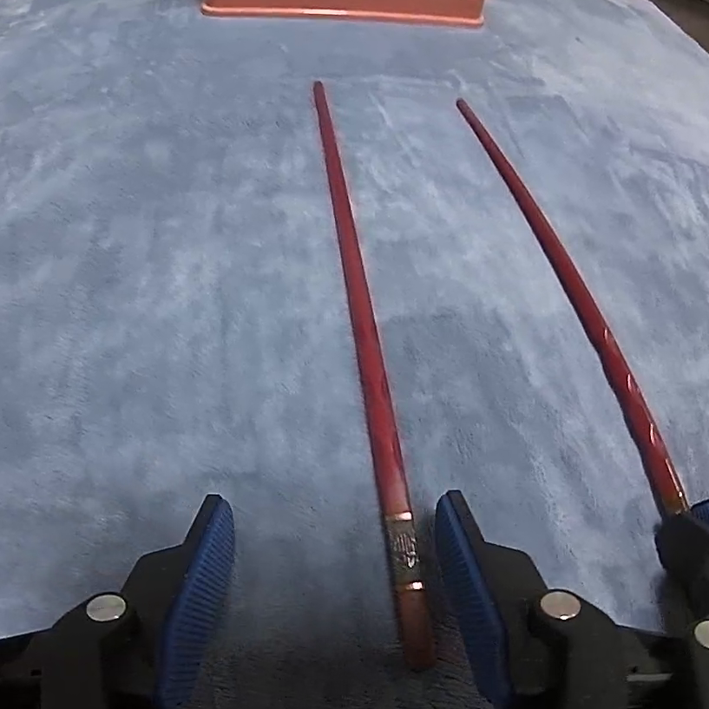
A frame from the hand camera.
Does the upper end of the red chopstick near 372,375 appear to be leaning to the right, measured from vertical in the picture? no
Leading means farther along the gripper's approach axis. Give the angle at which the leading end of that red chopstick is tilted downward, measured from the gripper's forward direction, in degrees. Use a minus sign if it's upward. -44
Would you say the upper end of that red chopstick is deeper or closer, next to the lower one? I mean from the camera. deeper
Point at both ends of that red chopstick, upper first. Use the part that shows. 316,81 and 420,669
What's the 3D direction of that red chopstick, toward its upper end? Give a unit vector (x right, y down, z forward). [-0.14, -0.85, 0.52]
